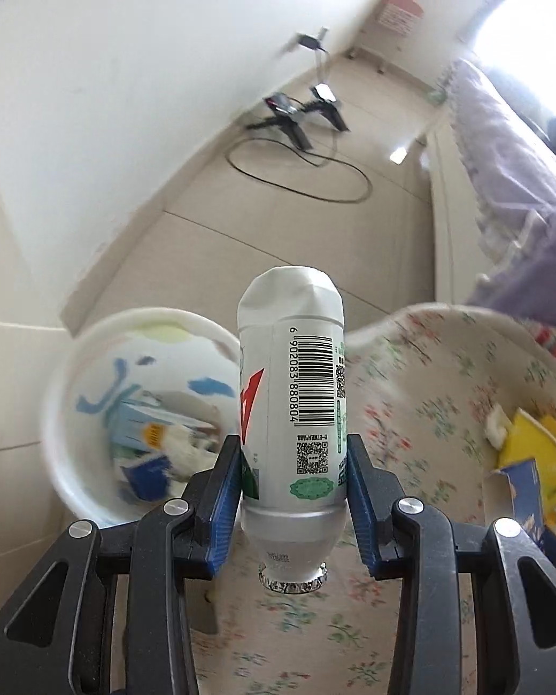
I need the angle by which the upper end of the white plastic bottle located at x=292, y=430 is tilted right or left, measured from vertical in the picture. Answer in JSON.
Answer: {"direction": "right", "degrees": 1}
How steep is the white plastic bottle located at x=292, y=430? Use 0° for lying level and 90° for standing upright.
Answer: 8°
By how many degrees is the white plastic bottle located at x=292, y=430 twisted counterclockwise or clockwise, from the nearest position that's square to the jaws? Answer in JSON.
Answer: {"direction": "none", "degrees": 0}
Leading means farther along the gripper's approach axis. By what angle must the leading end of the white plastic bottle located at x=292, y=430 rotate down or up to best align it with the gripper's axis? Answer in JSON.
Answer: {"turn": "down", "degrees": 62}
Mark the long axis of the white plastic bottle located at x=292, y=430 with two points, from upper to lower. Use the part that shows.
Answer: x=293, y=266 and x=290, y=593
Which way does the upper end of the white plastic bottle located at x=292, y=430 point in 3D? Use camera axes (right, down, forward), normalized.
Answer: (0.02, -0.97, 0.25)
